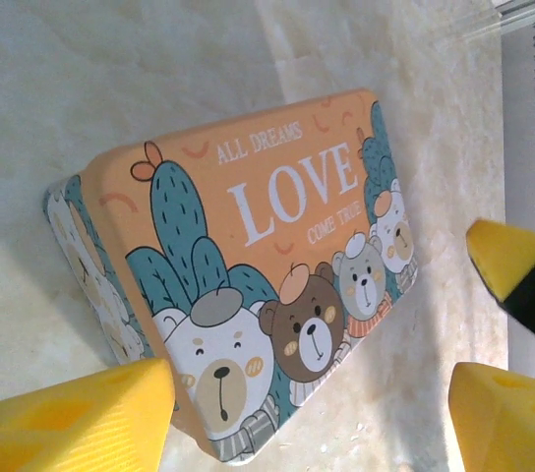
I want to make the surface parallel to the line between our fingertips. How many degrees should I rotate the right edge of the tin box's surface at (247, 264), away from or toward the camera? turn it 47° toward the camera
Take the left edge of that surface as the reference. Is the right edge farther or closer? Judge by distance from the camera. farther
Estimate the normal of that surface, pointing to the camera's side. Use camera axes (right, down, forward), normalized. [0.66, -0.04, -0.75]
